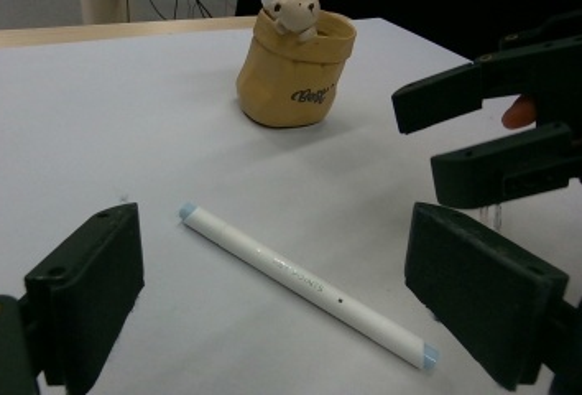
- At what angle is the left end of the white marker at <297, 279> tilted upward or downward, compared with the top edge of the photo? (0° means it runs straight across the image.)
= up by 31°
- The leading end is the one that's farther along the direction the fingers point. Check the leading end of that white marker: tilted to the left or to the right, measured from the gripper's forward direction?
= left
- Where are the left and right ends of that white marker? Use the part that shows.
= <180, 209> and <435, 362>
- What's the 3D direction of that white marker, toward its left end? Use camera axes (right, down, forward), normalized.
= [-0.87, -0.46, 0.19]
